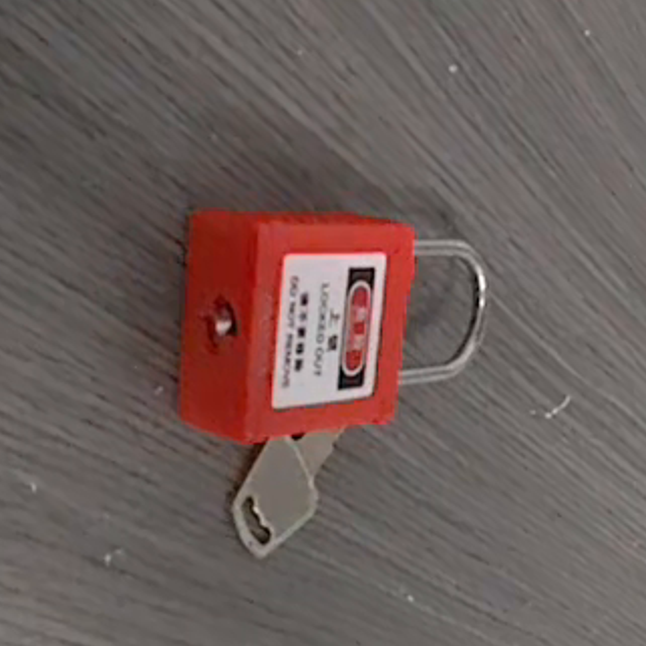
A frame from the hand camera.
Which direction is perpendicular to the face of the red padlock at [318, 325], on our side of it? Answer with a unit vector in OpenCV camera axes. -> [0.74, 0.16, -0.66]
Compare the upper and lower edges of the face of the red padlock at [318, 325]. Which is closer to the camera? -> upper
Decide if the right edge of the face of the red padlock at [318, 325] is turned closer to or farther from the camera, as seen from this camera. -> farther
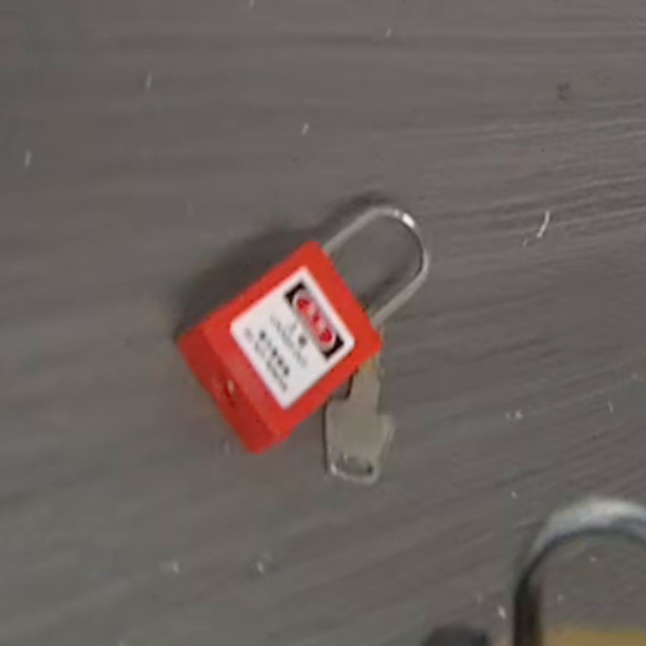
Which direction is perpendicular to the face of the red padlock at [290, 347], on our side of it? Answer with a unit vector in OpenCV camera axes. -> [0.44, -0.27, -0.86]
